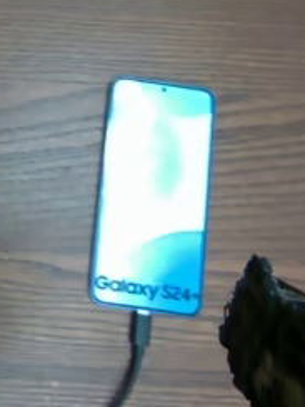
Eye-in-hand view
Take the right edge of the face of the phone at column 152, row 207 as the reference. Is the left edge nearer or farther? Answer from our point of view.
Nearer
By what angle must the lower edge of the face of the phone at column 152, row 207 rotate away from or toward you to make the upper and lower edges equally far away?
Turn it away from me by 1°
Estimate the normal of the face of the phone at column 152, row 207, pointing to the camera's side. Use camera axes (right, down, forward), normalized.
(0.31, -0.02, -0.95)
